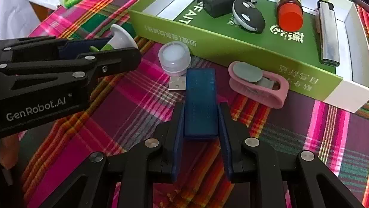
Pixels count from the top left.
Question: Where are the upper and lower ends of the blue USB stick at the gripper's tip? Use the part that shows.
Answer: column 200, row 68 and column 202, row 139

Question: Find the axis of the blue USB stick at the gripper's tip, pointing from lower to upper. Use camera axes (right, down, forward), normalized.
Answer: (0.02, -0.92, 0.39)

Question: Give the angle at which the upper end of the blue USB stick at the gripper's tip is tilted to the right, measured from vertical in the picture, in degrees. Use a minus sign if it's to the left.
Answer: -2

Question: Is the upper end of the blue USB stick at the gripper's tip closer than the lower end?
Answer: no

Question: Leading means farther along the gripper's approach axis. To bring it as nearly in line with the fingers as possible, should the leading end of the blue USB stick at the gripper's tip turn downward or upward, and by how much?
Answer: turn it downward by 39°

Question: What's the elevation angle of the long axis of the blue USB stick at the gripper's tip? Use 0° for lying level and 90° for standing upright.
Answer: 4°

